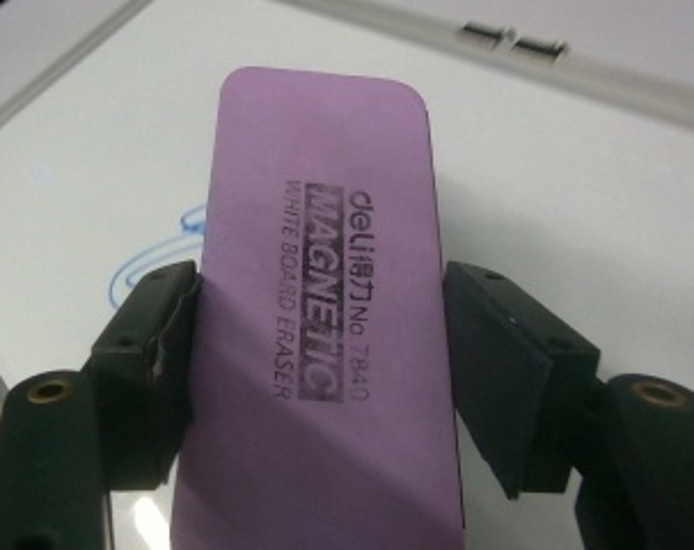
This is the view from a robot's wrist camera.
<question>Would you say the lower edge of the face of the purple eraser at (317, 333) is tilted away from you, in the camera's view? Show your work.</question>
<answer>Normal (right, down, forward): [0.15, -0.37, -0.92]
Result: no</answer>
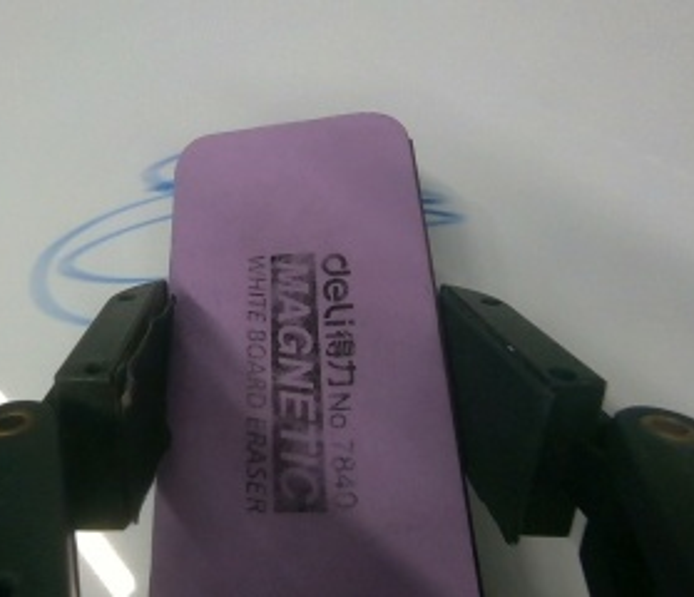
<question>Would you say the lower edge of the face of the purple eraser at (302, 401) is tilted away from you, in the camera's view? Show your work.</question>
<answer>Normal (right, down, forward): [0.01, -0.36, -0.93]
Result: no</answer>
